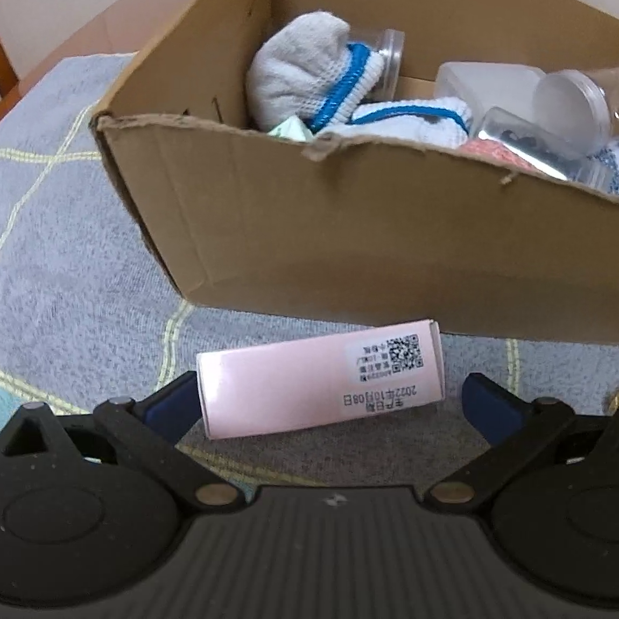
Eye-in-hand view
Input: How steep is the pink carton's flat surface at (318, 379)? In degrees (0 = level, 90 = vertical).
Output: 21 degrees
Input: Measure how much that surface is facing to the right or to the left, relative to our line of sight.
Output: 1 degree to the right
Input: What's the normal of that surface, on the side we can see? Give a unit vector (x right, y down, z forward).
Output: (0.00, -0.10, -1.00)
